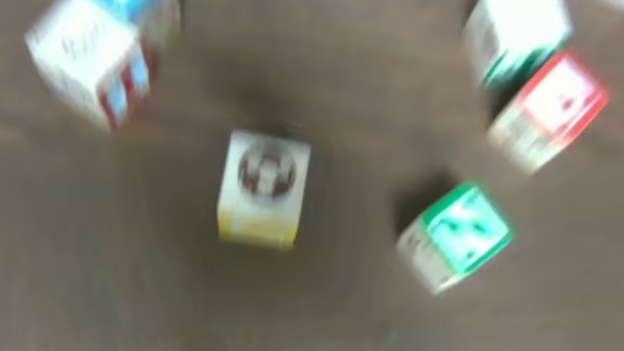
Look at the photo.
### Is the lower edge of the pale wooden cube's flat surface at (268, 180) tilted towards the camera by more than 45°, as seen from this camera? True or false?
False

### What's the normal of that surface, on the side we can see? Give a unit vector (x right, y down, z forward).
x=0.09, y=-0.37, z=-0.93

